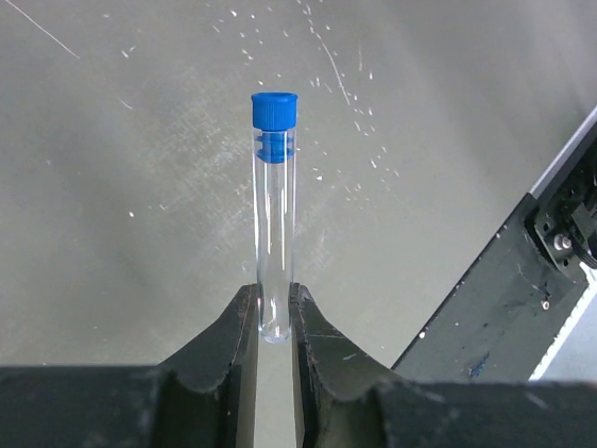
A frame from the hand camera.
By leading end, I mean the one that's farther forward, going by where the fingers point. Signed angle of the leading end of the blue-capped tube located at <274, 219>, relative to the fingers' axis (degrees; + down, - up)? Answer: -68
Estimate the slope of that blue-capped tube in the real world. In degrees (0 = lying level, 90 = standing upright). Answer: 22 deg
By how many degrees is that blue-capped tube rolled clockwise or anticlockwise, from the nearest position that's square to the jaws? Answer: 0 deg
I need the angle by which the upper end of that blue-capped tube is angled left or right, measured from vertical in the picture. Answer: Left by 1 deg
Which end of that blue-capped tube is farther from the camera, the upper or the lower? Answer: The lower end
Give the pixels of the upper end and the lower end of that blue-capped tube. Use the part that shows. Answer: <272, 93> and <275, 342>
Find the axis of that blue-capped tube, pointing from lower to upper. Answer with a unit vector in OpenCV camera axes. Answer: (0.02, -0.90, -0.43)
